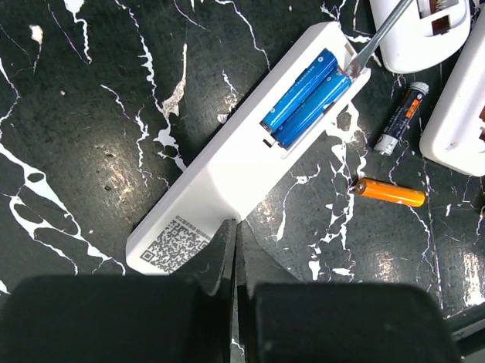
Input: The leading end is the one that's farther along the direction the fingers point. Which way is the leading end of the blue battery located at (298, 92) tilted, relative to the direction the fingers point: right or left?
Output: Right
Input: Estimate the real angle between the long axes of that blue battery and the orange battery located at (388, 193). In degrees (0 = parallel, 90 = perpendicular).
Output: 62 deg
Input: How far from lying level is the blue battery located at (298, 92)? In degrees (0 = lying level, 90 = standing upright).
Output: 6 deg
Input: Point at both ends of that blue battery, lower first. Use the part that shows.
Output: (266, 127) and (333, 55)
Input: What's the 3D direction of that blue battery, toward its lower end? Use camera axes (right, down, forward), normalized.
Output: [-0.68, 0.72, 0.14]
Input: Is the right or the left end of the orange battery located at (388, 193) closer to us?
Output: The left end
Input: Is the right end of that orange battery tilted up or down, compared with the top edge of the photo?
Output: Down
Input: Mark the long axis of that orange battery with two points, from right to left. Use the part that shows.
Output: (424, 201) and (355, 185)
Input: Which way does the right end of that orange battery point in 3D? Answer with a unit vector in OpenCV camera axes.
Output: [0.96, 0.20, 0.22]
